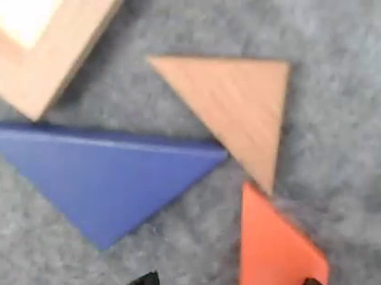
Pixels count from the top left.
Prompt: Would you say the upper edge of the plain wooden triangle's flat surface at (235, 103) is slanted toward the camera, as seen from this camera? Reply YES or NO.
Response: YES

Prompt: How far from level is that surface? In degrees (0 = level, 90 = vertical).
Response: 5°

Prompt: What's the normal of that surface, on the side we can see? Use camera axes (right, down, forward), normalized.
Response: (-0.13, 0.25, -0.96)

